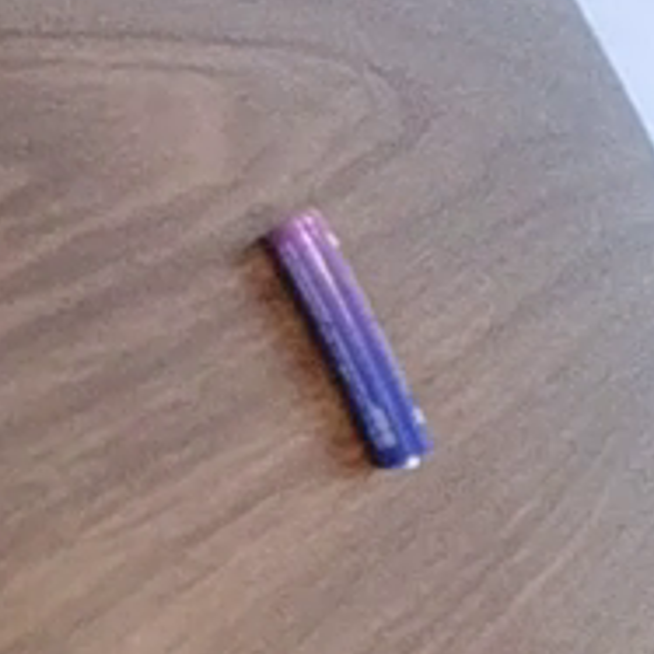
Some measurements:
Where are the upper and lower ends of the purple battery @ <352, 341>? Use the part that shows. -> <286, 219> and <412, 466>
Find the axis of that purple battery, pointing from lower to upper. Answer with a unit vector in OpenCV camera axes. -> (-0.46, -0.89, 0.03)
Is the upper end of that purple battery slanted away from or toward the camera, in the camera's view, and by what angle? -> 1 degree away
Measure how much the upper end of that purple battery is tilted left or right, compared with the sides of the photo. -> 27 degrees left
